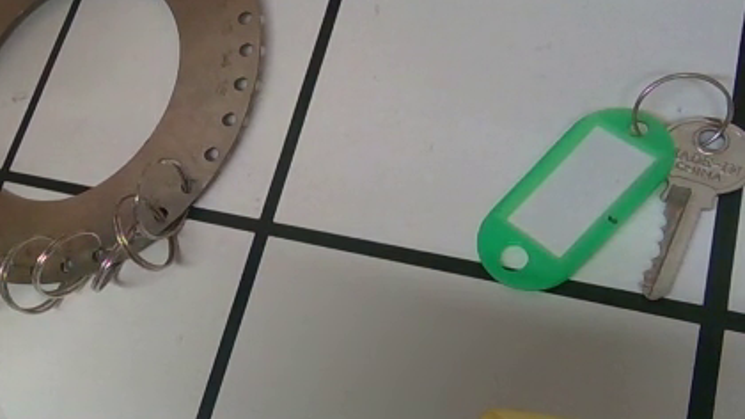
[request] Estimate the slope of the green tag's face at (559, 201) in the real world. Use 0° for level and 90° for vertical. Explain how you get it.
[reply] Normal (right, down, forward): [-0.25, -0.38, -0.89]
Up: [-0.20, -0.36, -0.91]
Result: 3°
